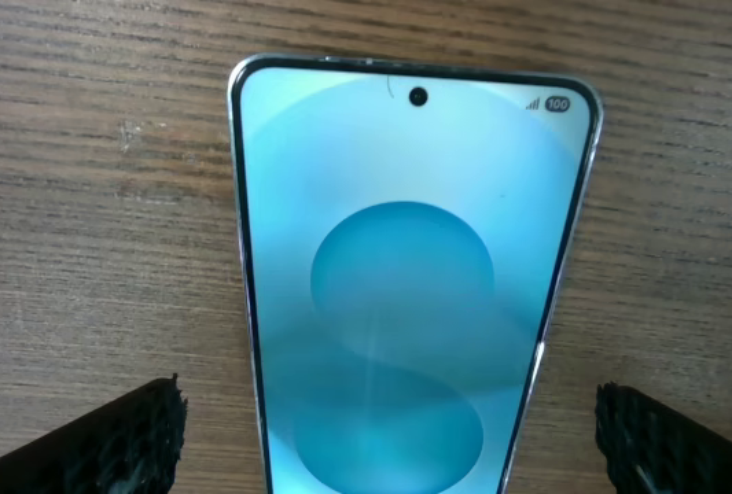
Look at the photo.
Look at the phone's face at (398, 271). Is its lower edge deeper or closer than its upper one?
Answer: Deeper
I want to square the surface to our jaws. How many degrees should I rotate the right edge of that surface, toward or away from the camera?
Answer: Turn it 2° toward the camera
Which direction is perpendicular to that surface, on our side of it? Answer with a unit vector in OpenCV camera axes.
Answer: (-0.03, 0.42, -0.91)
